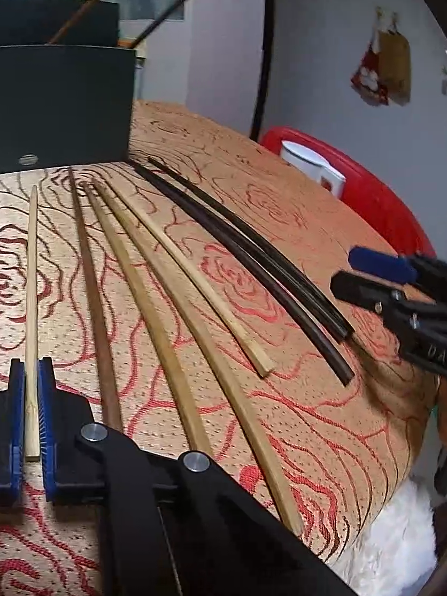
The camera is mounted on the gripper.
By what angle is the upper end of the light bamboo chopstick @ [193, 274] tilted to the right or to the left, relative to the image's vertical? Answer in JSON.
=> {"direction": "left", "degrees": 40}
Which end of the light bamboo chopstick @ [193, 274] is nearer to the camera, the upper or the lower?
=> lower
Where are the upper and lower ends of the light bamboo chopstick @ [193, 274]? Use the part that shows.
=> [107, 182] and [268, 375]
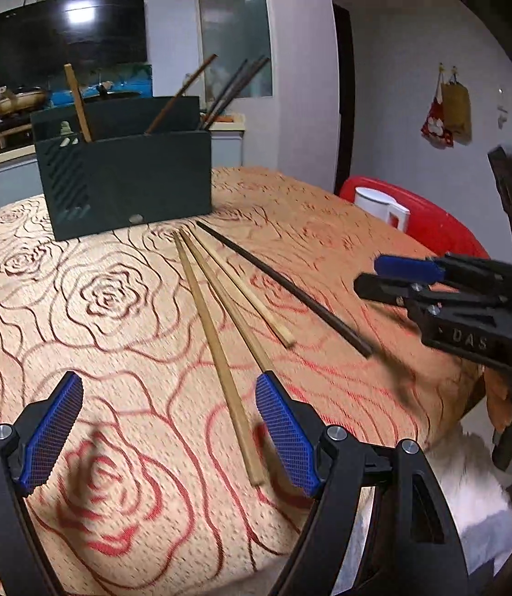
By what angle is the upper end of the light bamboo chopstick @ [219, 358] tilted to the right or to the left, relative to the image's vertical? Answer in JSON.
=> {"direction": "left", "degrees": 18}
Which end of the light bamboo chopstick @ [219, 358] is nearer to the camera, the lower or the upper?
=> lower
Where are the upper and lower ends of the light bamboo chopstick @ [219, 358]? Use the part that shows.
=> [174, 231] and [258, 485]
